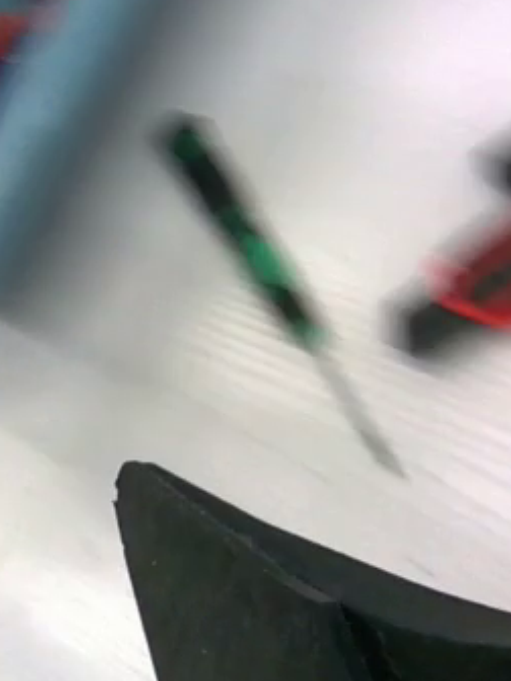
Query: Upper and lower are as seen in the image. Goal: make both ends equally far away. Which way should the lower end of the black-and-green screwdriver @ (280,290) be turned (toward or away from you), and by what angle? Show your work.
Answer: Ends: lower (397,475); upper (171,119)
Axis, upper to lower (right, down, forward): [0.47, 0.85, -0.24]
Result: turn it away from me by 17°
